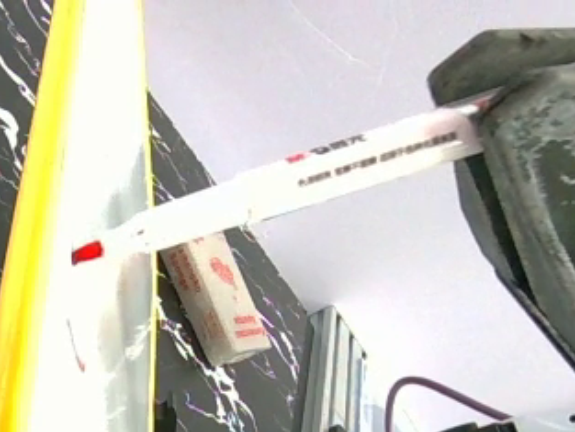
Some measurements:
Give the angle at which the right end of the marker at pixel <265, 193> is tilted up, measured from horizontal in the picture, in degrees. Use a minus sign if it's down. 19
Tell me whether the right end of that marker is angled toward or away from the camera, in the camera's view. Away from the camera.
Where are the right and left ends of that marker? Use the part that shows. <502, 113> and <71, 258>
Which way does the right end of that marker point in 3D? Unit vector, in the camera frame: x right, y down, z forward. (0.92, -0.27, 0.29)
